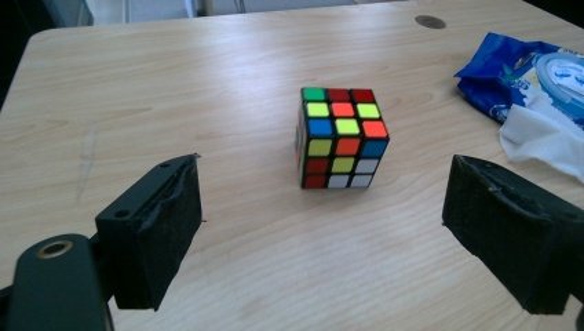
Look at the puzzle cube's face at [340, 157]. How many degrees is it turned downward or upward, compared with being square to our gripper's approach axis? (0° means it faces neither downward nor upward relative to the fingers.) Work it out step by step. Normal (right, down, forward): x=0.06, y=0.72, z=-0.69
Fingers: x=0.00, y=-0.30, z=0.95
Result: 29° down
